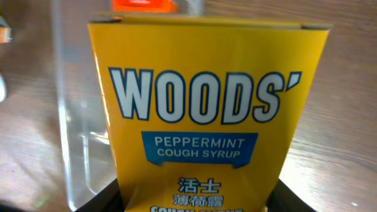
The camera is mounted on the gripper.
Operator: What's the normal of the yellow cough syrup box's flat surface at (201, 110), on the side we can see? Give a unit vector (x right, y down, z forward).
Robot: x=-0.02, y=0.40, z=-0.92
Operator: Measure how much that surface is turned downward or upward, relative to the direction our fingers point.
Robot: 1° up.
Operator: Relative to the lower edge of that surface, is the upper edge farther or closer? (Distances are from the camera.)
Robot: Closer.
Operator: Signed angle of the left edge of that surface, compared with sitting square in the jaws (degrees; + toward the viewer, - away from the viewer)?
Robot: -1
